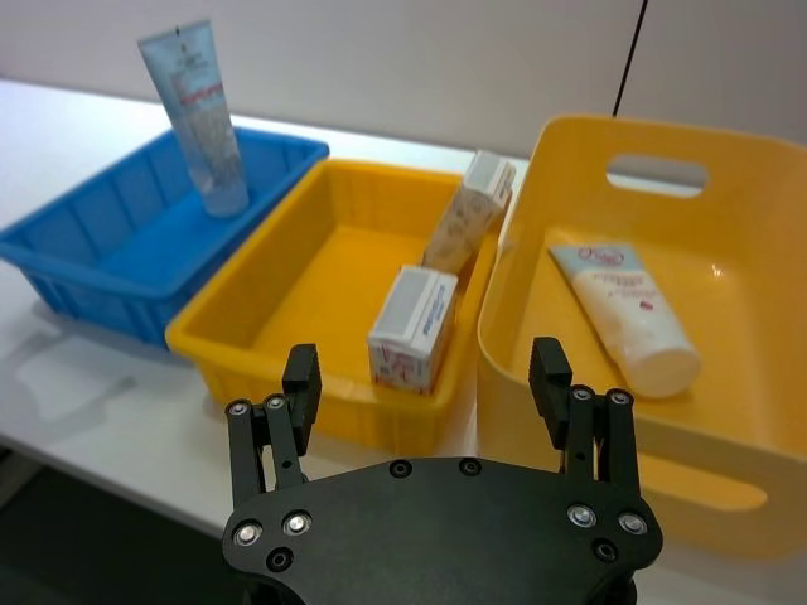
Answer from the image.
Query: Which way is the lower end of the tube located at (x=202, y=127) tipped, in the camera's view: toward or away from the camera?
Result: away
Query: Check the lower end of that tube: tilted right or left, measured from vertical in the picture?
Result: right
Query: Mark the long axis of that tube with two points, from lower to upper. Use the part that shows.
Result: (x=231, y=215) and (x=169, y=26)
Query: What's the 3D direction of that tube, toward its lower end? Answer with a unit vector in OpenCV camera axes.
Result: (0.08, 0.78, 0.63)
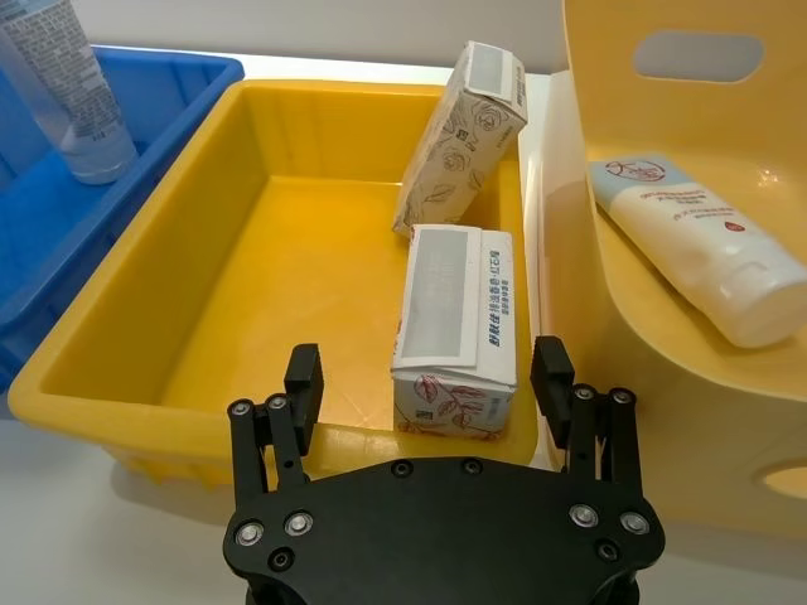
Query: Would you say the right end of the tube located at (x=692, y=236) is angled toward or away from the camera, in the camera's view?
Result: toward
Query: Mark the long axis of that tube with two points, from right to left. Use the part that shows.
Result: (x=791, y=334) and (x=604, y=150)
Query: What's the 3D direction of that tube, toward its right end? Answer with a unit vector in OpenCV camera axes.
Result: (0.14, 0.66, -0.74)
